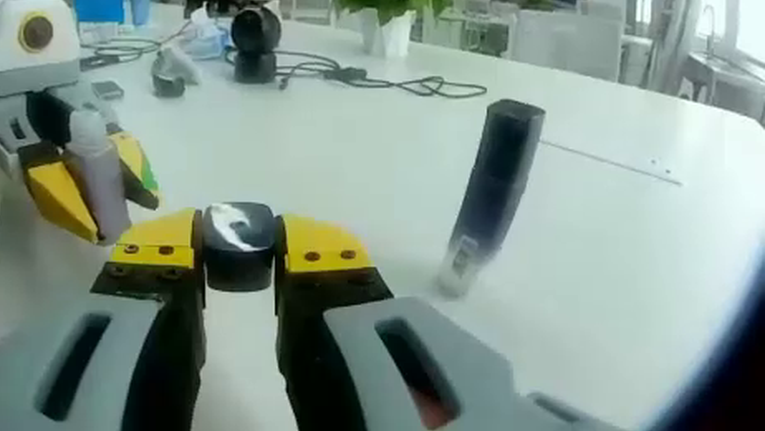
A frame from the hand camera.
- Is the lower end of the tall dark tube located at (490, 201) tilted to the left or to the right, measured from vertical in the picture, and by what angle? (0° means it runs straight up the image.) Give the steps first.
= Ends: lower (447, 296); upper (519, 101)
Result: 20 deg left
